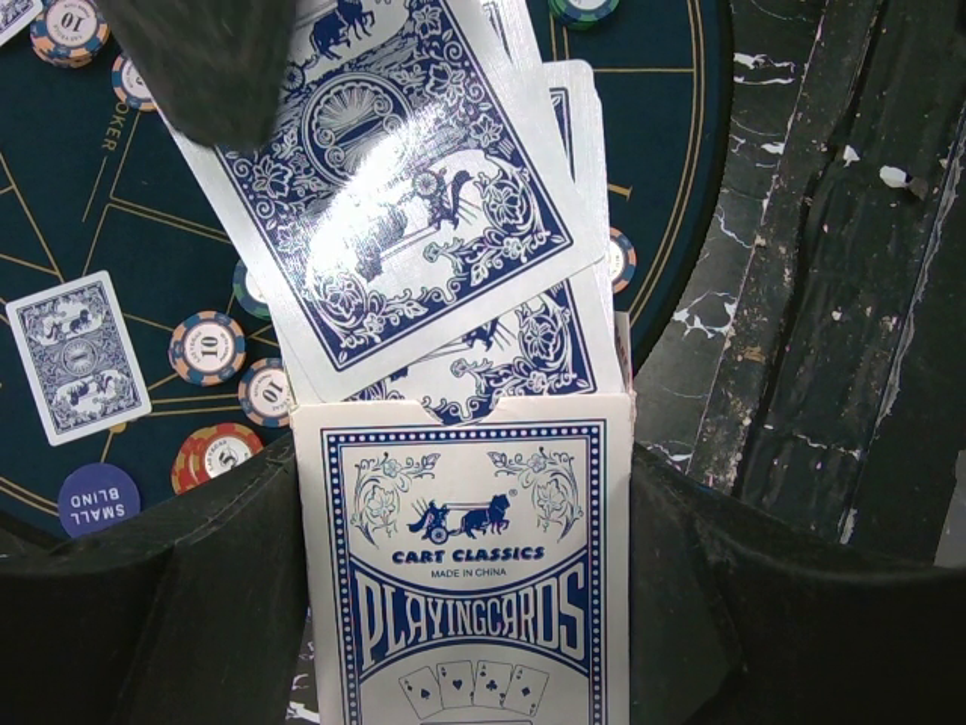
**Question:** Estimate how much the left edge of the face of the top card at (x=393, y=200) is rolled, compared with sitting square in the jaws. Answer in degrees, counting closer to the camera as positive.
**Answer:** -1

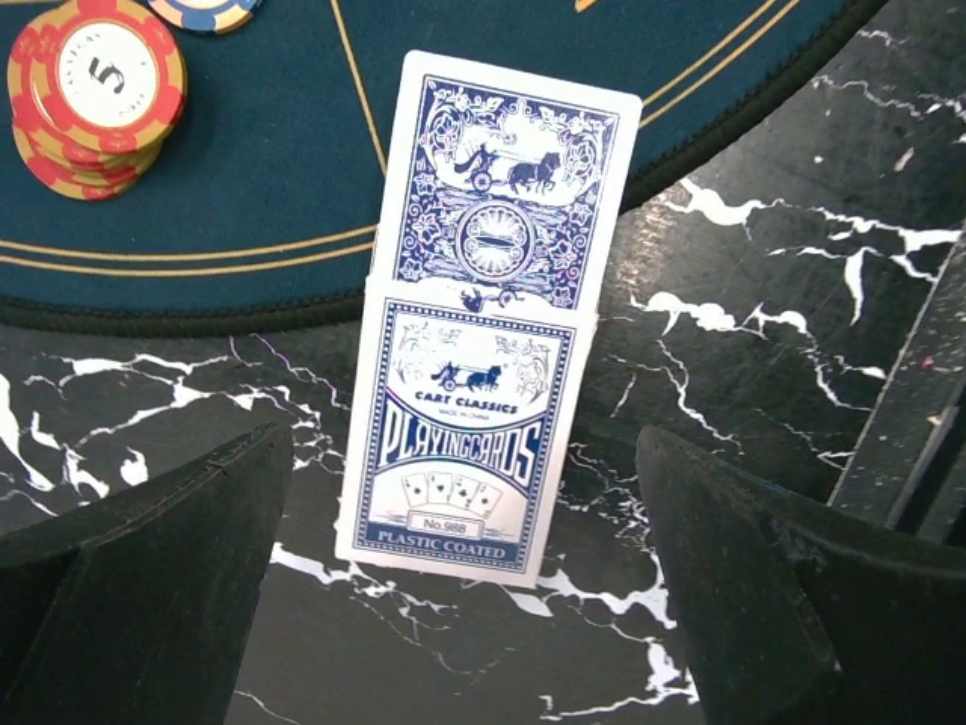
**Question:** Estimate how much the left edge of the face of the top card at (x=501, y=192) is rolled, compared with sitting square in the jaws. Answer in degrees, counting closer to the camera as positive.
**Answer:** 1

